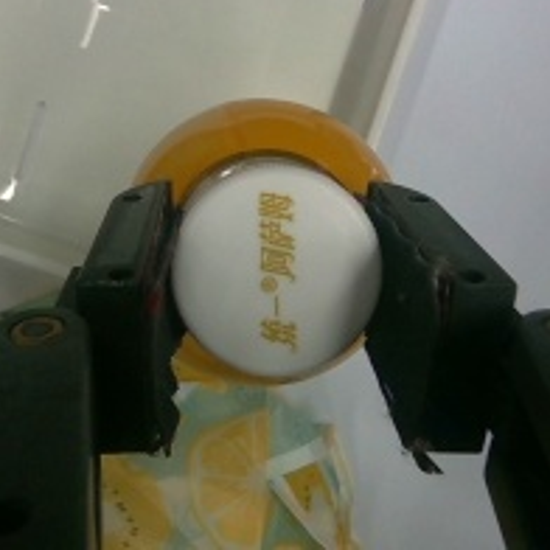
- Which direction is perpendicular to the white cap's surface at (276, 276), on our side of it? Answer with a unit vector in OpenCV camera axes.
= [0.06, 0.14, -0.99]
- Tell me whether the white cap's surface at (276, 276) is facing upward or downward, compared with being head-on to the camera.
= down
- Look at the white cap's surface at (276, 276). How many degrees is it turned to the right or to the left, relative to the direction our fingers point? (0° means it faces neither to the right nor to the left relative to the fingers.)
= left by 2 degrees
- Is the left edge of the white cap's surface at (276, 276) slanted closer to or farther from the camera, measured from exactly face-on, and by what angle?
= closer by 4 degrees
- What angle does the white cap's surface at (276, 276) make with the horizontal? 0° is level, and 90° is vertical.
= 1 degree
